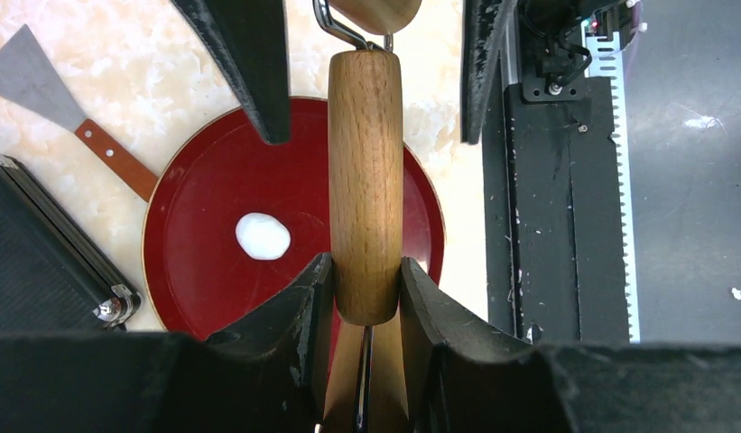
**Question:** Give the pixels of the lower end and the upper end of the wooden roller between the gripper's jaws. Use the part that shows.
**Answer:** (366, 325) and (366, 50)

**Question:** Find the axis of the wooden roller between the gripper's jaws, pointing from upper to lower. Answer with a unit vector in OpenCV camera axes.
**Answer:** [0.00, 0.98, 0.21]

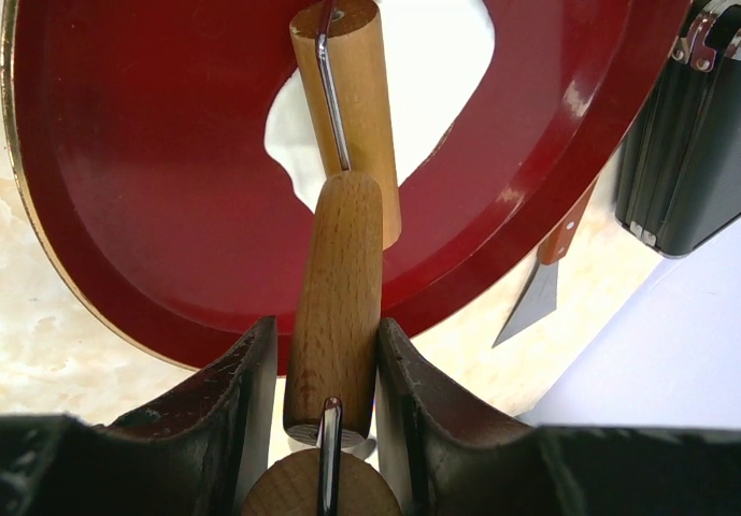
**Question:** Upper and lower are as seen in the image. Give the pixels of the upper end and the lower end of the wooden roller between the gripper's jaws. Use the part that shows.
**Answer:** (357, 171) and (323, 446)

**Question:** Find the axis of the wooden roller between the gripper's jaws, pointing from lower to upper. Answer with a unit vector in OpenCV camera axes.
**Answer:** [0.06, -0.79, 0.61]

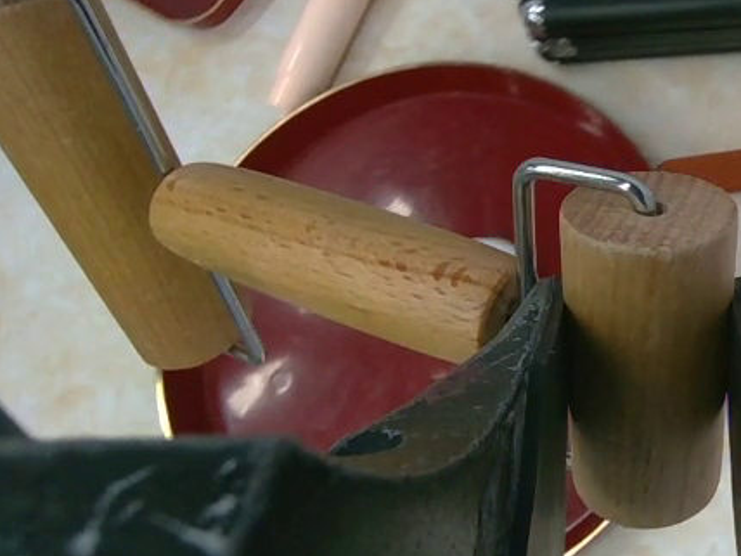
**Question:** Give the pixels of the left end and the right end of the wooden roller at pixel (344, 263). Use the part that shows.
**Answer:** (155, 194) and (507, 322)

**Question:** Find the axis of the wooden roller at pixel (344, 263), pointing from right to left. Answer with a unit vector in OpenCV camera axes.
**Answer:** [-0.75, -0.30, 0.59]

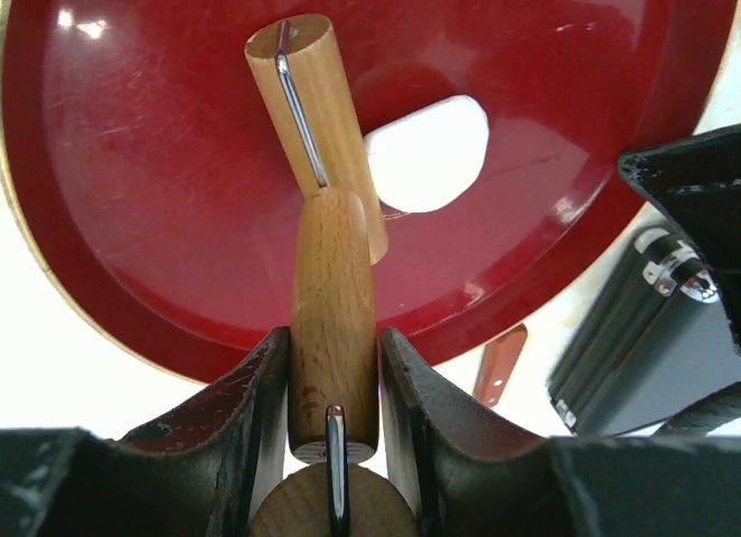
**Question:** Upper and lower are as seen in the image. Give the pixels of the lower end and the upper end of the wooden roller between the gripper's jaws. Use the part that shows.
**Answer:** (329, 462) and (336, 187)

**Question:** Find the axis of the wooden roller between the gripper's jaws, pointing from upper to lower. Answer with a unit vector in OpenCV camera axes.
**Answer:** [0.03, 0.79, -0.62]

